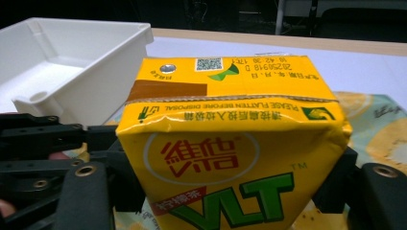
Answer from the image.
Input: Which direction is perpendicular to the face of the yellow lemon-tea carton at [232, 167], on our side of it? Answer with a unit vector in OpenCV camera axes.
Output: [0.00, 0.59, -0.81]
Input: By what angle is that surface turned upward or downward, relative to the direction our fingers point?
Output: down by 18°
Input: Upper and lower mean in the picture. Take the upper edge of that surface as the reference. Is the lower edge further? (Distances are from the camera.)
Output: yep
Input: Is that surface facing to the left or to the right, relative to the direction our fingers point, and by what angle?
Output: 0°
